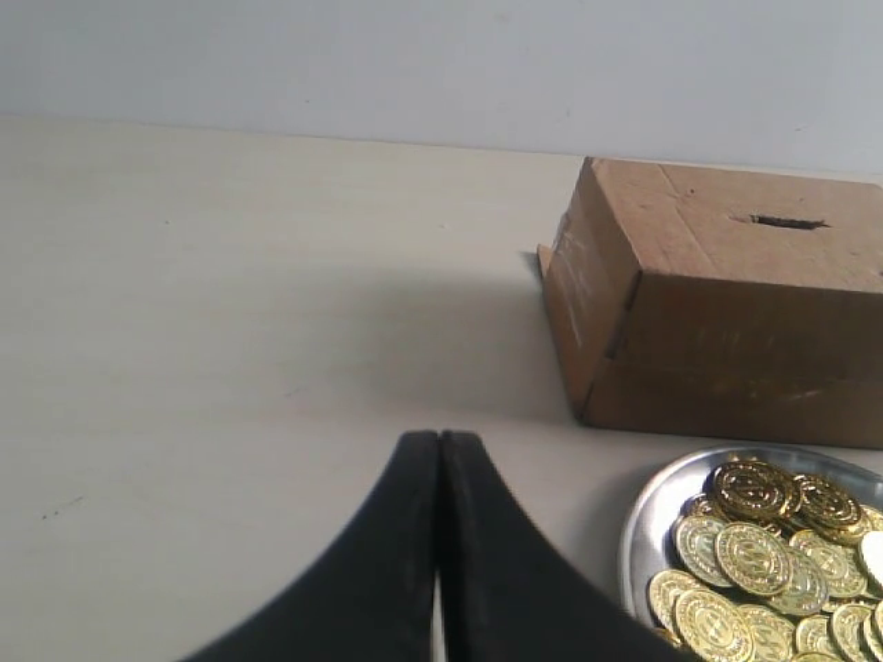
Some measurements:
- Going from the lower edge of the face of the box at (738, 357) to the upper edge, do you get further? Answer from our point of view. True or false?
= false
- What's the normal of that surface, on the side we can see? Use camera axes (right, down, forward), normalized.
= [0.02, 0.62, -0.78]
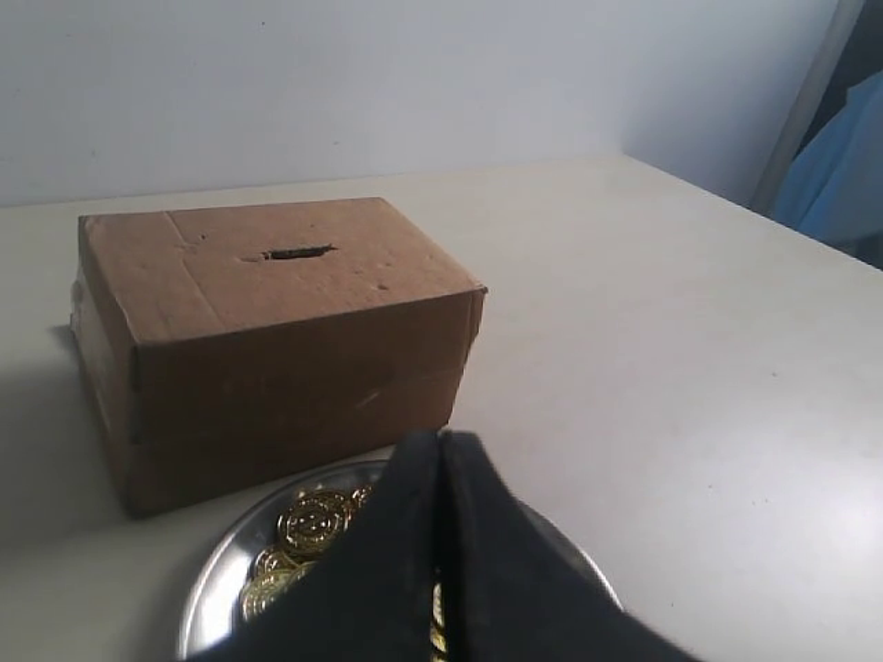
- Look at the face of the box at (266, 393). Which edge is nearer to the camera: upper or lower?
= the upper edge
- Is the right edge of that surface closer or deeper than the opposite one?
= deeper
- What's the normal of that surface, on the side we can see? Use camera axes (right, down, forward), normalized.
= [0.54, 0.53, -0.65]
